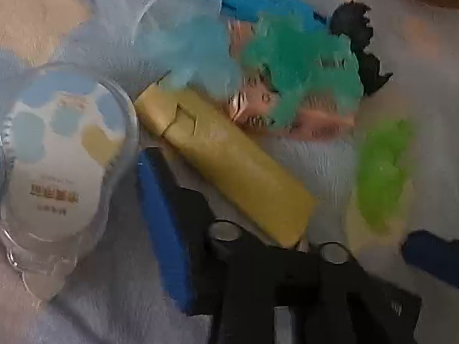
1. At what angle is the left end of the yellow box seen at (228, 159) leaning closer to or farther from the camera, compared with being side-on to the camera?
closer by 8 degrees
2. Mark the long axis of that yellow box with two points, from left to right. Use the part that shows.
(147, 85) and (306, 235)
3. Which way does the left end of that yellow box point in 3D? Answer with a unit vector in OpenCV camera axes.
(-0.72, -0.67, -0.15)
